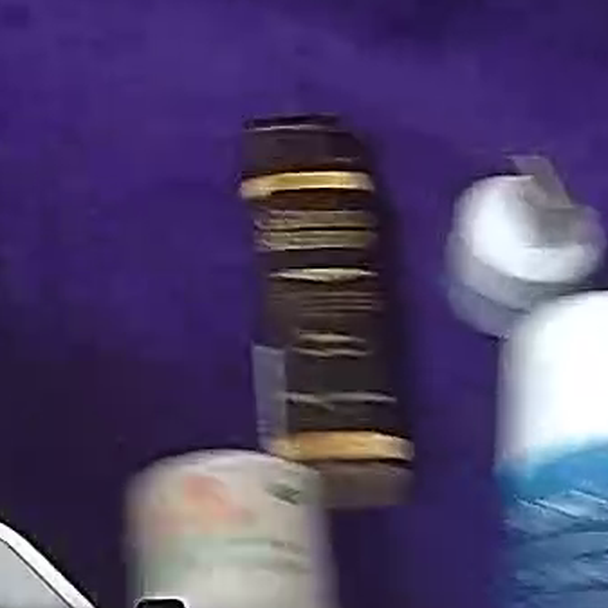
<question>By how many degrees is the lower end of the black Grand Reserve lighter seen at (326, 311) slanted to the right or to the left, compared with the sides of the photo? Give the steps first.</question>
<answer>Ends: lower (338, 511); upper (306, 112)
Result: Right by 5 deg.</answer>
